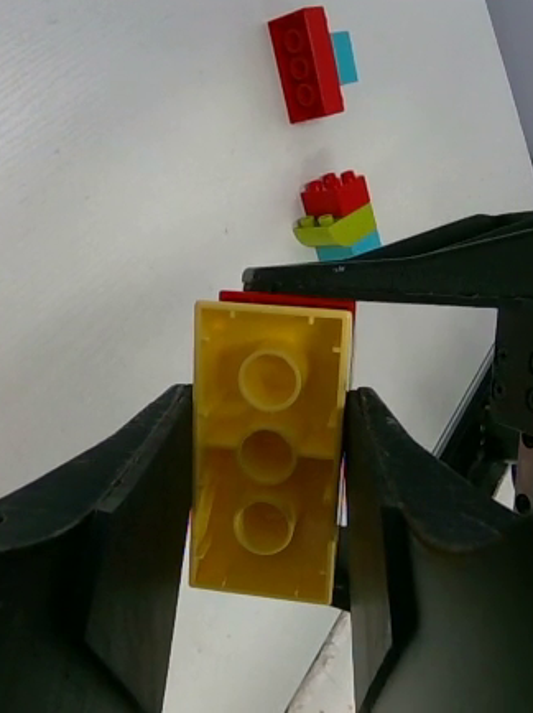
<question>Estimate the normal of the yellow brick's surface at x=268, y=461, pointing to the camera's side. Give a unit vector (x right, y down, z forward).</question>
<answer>[-0.10, 0.17, -0.98]</answer>
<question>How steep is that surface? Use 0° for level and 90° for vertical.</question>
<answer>50°.</answer>
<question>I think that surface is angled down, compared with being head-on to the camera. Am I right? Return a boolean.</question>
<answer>True</answer>
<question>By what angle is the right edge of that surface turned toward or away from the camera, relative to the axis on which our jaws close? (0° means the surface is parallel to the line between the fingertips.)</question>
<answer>Toward by 4°.</answer>
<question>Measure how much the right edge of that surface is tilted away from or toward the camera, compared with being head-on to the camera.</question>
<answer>Toward by 6°.</answer>
